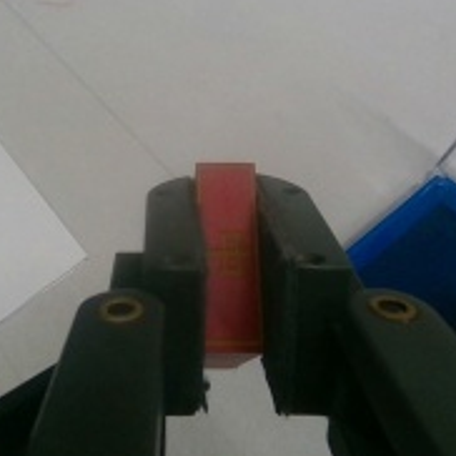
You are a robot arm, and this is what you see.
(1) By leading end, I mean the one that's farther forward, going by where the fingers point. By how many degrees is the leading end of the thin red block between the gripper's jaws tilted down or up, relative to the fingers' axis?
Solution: Up by 45°.
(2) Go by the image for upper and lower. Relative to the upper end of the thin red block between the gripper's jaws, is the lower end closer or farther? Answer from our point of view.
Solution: Closer.
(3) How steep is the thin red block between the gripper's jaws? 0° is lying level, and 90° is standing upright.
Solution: 4°.
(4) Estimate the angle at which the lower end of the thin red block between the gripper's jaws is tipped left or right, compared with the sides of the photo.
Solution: Right by 3°.
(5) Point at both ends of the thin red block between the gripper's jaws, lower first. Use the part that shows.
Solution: (237, 366) and (227, 162)
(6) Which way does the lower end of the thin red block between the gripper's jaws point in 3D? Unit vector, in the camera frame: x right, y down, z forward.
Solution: [0.04, 0.92, -0.40]
